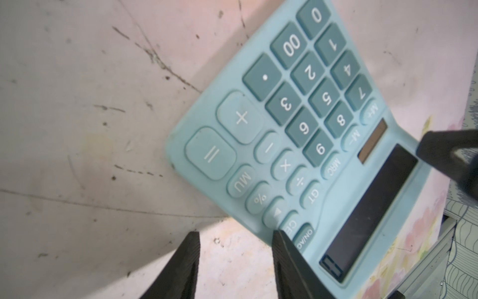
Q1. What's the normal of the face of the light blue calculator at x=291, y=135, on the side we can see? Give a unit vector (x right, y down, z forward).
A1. (0.33, 0.15, -0.93)

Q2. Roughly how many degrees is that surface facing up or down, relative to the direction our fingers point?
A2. Up by 19 degrees.

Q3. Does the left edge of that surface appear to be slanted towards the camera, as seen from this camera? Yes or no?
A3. Yes.

